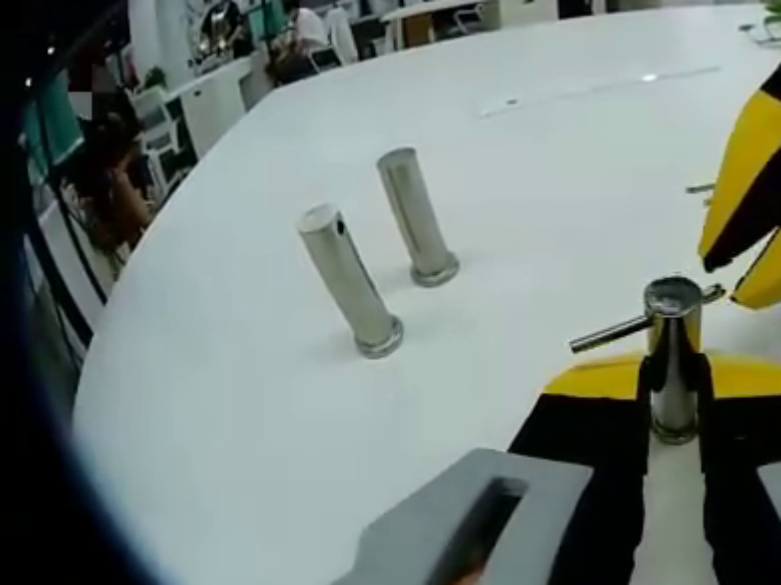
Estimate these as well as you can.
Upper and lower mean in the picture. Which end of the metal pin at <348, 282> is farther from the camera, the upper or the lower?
Lower

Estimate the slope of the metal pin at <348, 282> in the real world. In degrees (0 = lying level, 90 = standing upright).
89°

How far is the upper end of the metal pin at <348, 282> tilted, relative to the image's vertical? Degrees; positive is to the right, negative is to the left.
-29

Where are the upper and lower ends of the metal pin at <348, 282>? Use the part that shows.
<312, 208> and <391, 351>

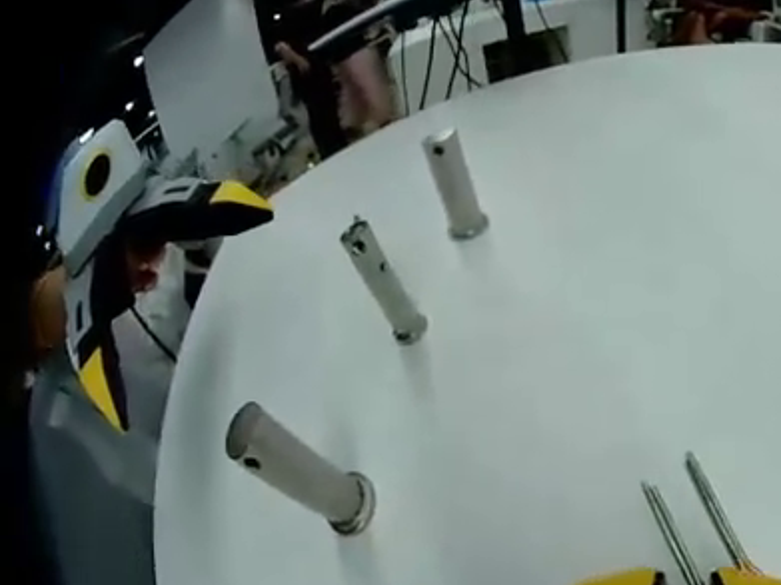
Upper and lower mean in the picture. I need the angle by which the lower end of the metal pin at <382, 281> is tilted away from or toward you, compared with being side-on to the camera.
32° away

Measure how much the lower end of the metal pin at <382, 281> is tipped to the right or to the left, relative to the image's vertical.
31° right

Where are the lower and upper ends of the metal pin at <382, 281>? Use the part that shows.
<418, 339> and <349, 222>

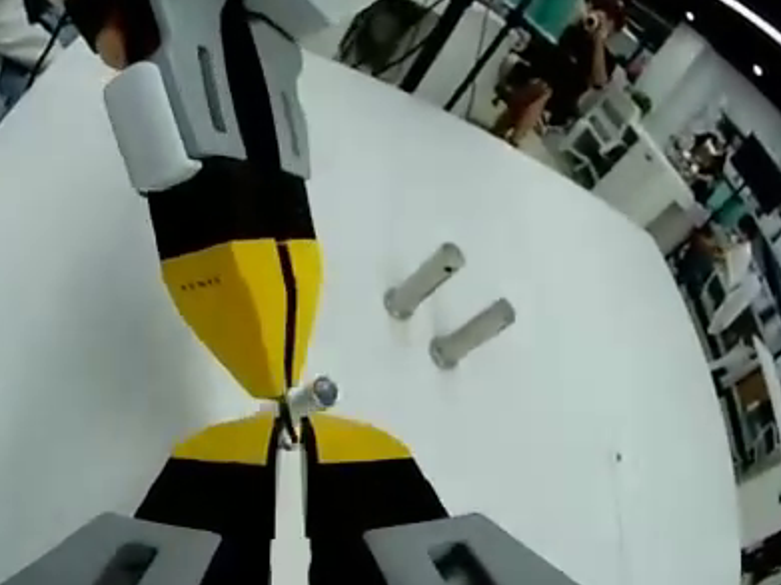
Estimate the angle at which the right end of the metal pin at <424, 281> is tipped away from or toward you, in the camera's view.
38° toward

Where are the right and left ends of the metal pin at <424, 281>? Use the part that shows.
<458, 249> and <389, 312>

